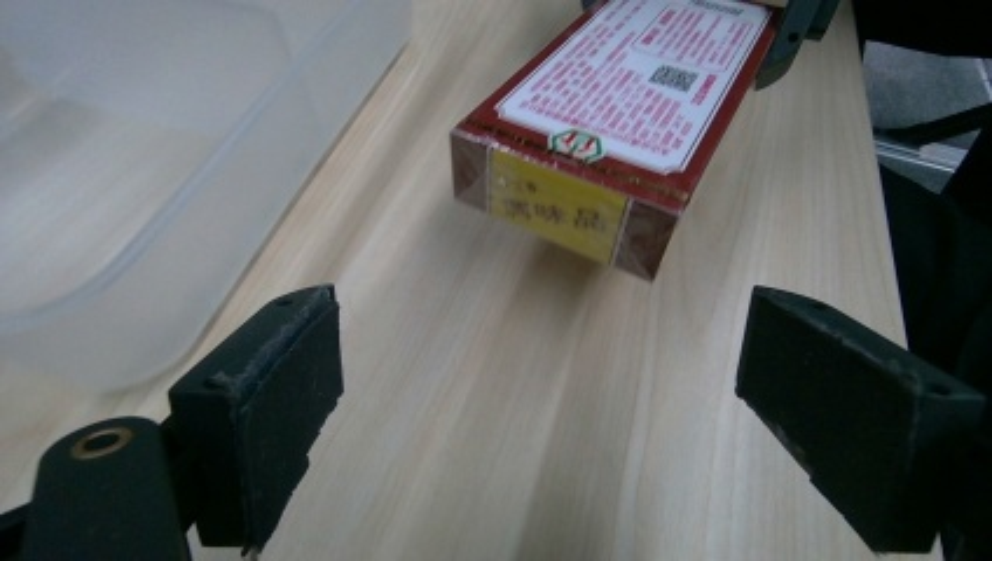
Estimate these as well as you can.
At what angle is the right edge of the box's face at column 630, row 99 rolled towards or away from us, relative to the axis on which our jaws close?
towards us by 1 degree
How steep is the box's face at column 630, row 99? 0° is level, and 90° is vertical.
6 degrees
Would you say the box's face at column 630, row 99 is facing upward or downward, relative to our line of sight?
upward
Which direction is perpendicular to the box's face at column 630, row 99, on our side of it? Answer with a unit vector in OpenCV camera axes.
(-0.02, -0.61, -0.80)
